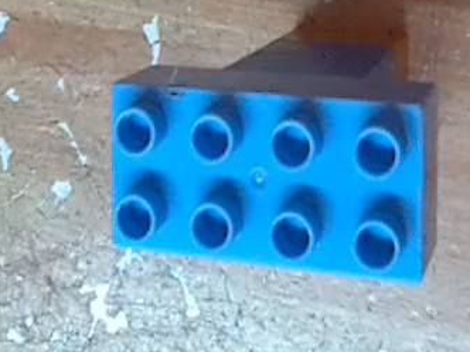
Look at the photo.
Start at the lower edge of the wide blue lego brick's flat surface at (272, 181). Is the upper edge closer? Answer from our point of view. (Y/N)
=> Y
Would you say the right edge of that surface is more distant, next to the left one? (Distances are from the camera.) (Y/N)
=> N
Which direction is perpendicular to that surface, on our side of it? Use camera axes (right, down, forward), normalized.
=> x=-0.34, y=0.26, z=-0.90
